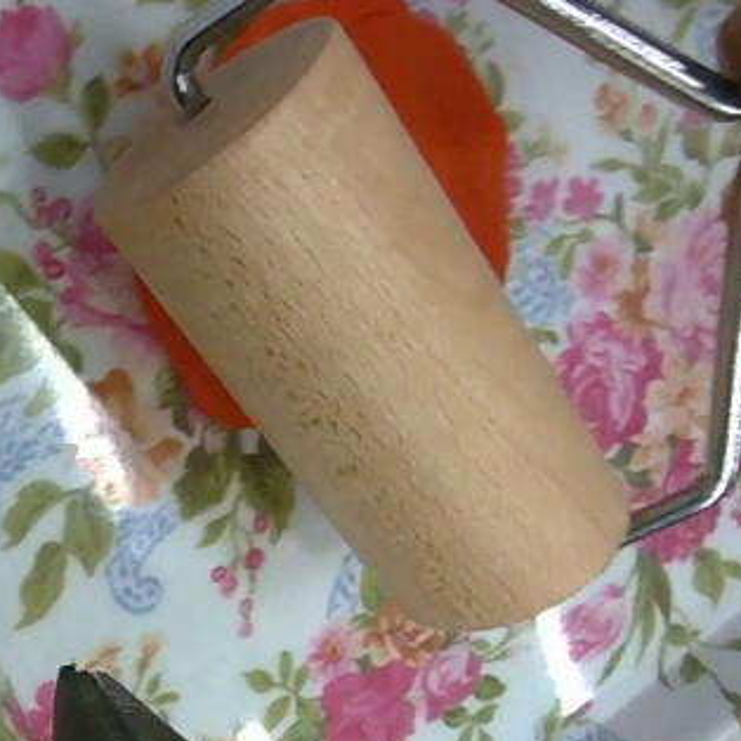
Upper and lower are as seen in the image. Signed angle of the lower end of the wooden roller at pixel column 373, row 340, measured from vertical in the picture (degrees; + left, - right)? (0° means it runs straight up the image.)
-34
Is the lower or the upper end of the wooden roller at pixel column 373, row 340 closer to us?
Upper
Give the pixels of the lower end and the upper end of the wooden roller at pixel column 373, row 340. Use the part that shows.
column 549, row 608 and column 200, row 82
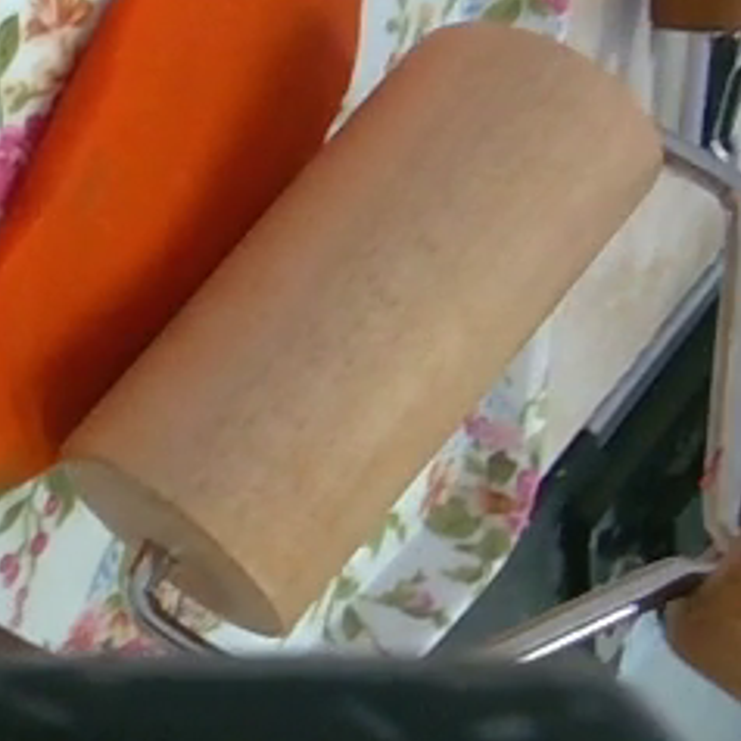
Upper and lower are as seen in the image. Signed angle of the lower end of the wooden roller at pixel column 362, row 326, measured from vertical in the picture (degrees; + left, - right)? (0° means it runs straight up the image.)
38
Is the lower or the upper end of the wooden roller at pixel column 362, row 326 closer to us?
Lower
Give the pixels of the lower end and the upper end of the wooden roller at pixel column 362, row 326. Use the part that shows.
column 165, row 574 and column 576, row 53
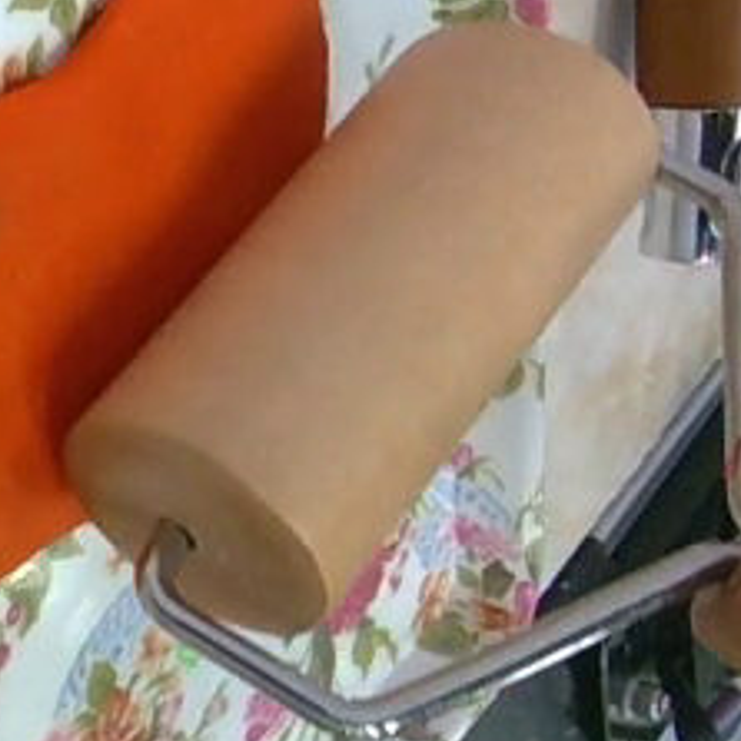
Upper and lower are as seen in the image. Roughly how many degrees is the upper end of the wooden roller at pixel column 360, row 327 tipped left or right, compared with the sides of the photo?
Right by 39 degrees
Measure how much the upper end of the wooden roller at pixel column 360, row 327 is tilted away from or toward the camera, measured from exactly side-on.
Away by 29 degrees
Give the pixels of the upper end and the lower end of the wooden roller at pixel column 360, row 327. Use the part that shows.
column 583, row 46 and column 159, row 578
